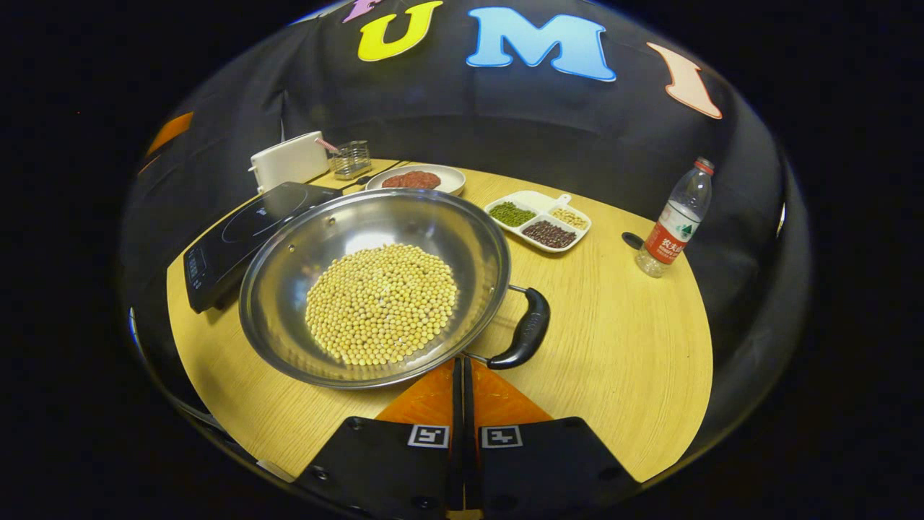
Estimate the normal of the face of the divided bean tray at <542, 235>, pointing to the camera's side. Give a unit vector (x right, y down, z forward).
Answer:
x=0.01, y=-0.70, z=-0.71
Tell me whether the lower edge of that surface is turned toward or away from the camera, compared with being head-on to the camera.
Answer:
Toward.
